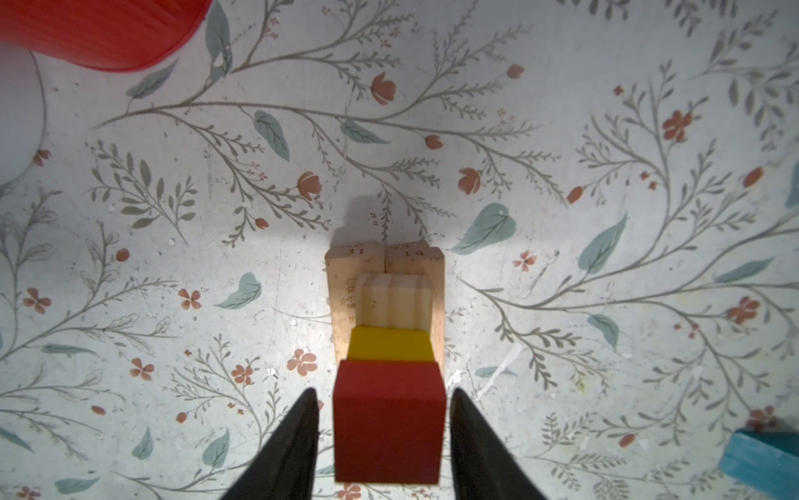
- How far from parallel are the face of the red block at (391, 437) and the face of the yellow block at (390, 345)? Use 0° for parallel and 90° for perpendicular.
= 87°
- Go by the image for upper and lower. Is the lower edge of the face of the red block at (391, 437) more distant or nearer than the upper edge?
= more distant
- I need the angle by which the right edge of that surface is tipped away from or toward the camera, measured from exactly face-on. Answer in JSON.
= {"direction": "away", "degrees": 1}
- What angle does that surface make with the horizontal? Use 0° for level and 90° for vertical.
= 3°
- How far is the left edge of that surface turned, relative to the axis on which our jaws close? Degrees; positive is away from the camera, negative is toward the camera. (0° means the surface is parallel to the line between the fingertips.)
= 1
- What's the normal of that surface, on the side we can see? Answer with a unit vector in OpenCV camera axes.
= x=0.05, y=0.24, z=-0.97
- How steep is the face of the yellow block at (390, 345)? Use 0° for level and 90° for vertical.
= 89°
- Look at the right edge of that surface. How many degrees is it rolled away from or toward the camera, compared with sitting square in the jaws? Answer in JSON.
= {"direction": "away", "degrees": 3}
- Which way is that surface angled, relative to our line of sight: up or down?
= up
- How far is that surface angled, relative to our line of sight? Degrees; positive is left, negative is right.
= -6
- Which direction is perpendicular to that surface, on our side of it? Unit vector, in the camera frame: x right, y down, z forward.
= x=0.06, y=-0.96, z=-0.29
